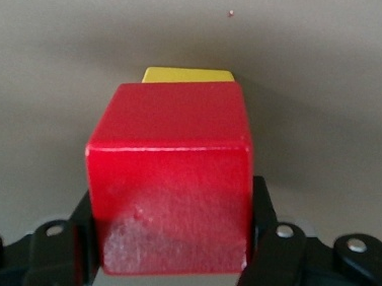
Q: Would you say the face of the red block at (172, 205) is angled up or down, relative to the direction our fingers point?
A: down
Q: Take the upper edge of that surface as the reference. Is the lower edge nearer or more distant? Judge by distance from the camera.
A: more distant
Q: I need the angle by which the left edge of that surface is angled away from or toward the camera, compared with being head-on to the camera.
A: 4° away from the camera
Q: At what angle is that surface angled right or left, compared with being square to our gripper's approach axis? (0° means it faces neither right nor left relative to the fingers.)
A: 1° right
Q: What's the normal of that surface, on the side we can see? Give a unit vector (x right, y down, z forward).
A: x=-0.02, y=0.46, z=-0.89
